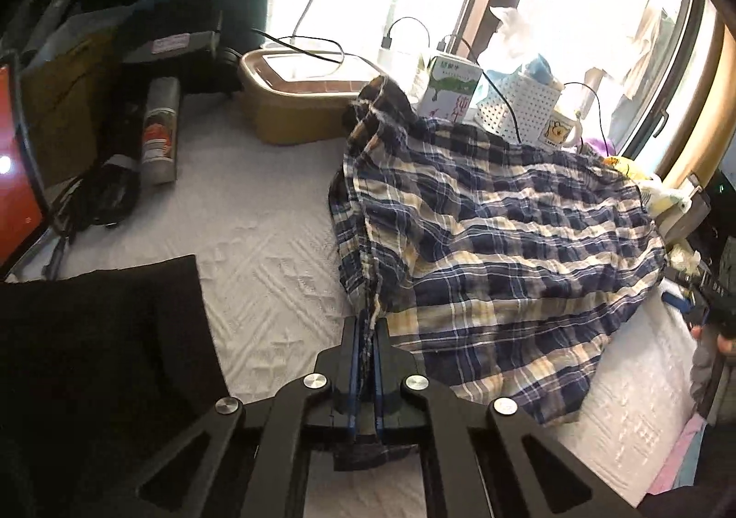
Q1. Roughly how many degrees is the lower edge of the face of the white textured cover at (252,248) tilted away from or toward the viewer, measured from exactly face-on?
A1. 37 degrees toward

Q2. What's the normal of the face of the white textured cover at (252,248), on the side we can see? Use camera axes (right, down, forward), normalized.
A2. [0.23, -0.57, -0.79]

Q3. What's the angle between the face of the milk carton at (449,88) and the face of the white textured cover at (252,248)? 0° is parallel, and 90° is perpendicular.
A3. 86 degrees

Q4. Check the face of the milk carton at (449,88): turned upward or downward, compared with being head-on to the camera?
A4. Down

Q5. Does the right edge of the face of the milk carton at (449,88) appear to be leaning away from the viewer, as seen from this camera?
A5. Yes

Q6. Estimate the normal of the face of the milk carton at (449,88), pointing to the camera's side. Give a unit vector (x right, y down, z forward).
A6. [0.24, 0.78, -0.58]

